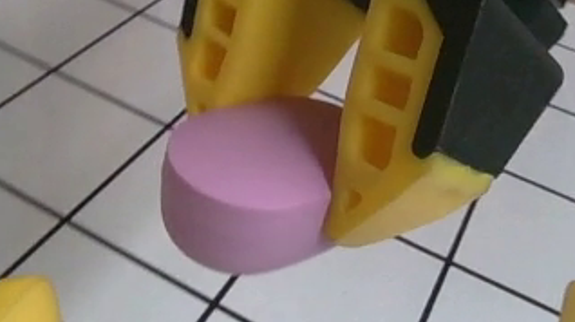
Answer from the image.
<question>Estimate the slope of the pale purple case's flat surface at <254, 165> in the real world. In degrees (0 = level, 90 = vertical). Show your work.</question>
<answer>Normal (right, down, forward): (0.10, -0.76, -0.64)
Up: (0.14, -0.72, -0.68)
Result: 4°</answer>
